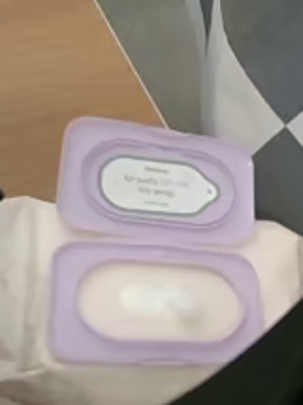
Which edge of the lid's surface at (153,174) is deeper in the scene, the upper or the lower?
the upper edge

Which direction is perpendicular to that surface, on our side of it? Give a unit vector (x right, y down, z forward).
[0.08, -0.64, -0.76]

